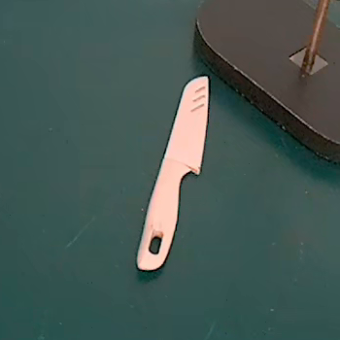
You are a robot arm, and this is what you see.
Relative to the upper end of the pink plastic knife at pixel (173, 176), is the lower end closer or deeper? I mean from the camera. Closer
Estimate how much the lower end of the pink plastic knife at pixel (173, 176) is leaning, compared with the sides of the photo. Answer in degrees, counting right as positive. -16
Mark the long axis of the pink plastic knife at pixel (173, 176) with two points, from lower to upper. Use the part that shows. (145, 271) and (203, 75)
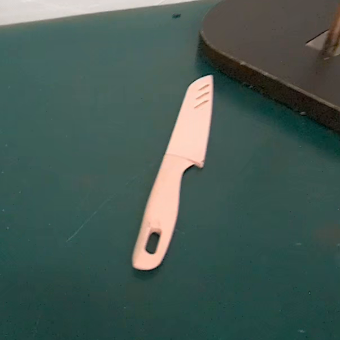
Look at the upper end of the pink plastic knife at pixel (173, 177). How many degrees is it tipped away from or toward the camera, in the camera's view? 44° away from the camera
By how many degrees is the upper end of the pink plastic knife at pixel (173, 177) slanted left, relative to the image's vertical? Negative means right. -19
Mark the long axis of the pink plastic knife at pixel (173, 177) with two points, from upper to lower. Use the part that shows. (208, 75) and (141, 270)
